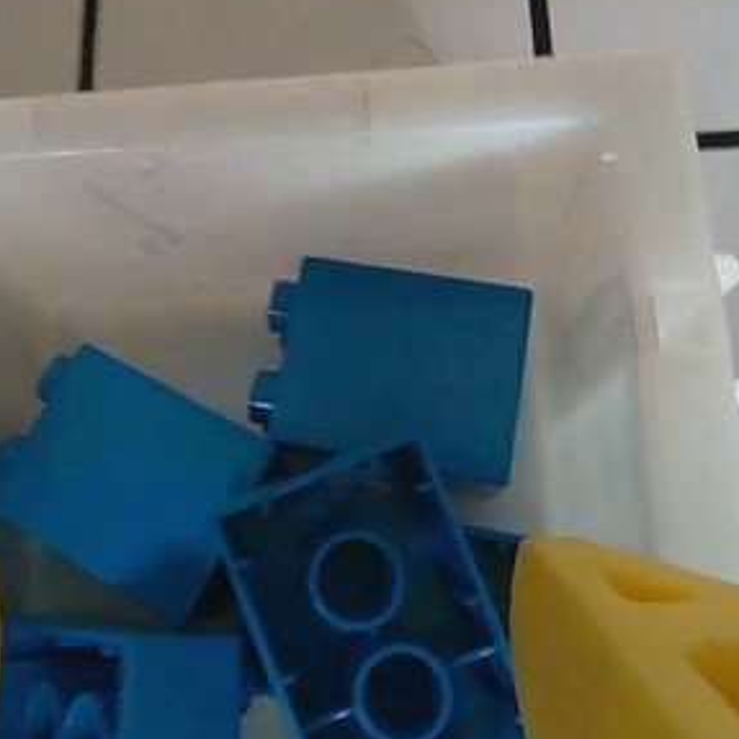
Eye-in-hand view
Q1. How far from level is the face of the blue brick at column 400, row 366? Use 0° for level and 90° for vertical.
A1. 2 degrees.

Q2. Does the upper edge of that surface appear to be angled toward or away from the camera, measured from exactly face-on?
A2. Away.

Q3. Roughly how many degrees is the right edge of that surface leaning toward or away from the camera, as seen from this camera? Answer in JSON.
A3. {"direction": "toward", "degrees": 2}

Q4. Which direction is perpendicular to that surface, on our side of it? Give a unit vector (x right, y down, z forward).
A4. [-0.06, -0.15, -0.99]

